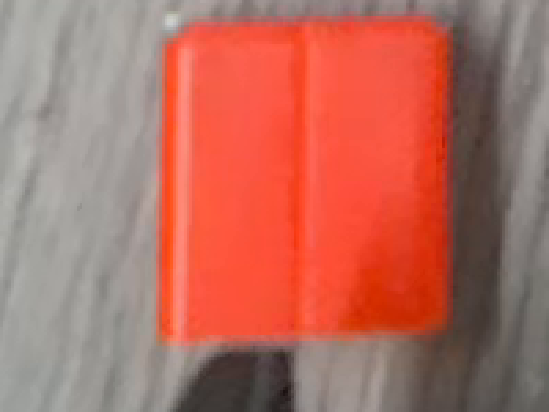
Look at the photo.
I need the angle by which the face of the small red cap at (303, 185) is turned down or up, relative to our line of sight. 10° down
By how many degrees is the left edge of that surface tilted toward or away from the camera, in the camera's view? 2° away from the camera
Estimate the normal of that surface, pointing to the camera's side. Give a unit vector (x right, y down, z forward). [-0.05, 0.18, -0.98]
